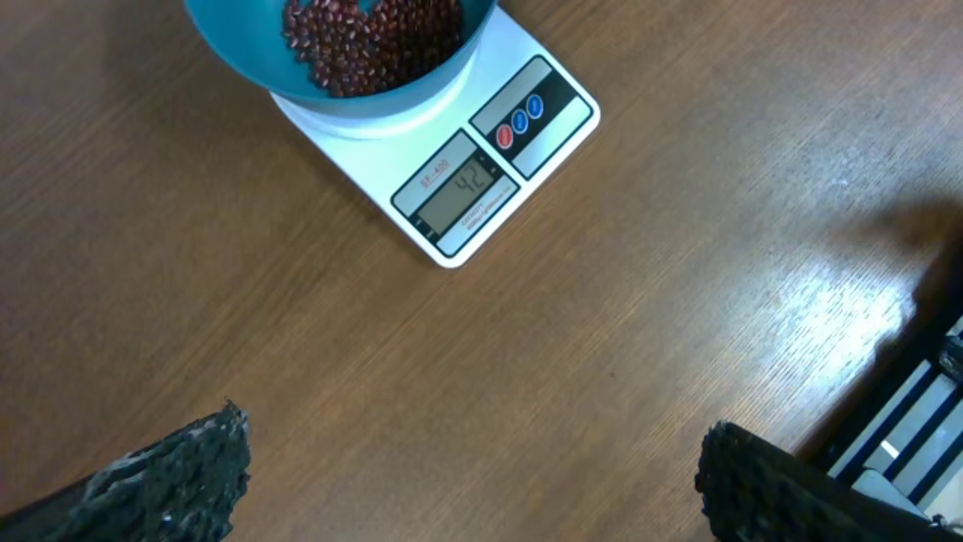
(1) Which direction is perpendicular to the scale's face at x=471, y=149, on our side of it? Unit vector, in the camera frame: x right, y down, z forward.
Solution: x=0.10, y=-0.03, z=-0.99
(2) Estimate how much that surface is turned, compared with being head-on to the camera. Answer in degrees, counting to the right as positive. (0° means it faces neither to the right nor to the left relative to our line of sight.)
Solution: 5
